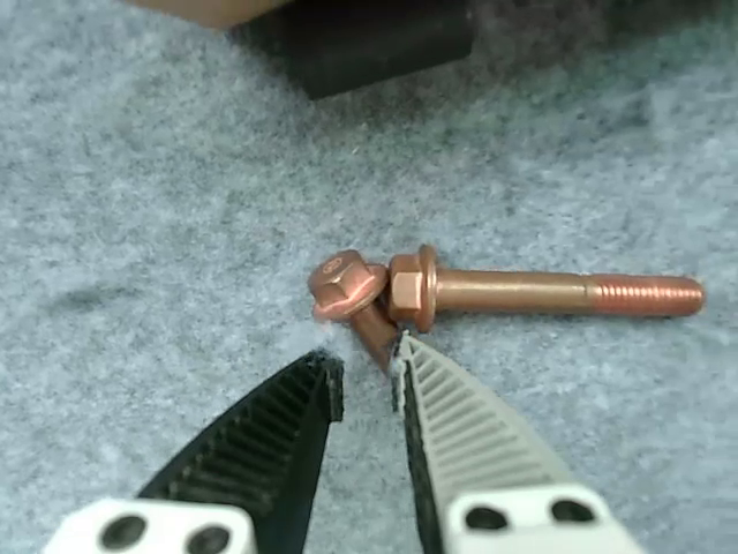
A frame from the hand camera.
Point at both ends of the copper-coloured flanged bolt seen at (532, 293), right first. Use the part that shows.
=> (704, 297) and (389, 290)
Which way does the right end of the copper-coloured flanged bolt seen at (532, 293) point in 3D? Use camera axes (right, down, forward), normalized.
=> [1.00, 0.02, 0.08]
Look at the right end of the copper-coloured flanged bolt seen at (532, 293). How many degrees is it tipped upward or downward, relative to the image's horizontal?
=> Downward by 1 degree
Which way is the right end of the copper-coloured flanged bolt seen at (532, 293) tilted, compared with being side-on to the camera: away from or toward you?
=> Away from me
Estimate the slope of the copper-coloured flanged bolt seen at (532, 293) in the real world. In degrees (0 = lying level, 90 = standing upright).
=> 6 degrees
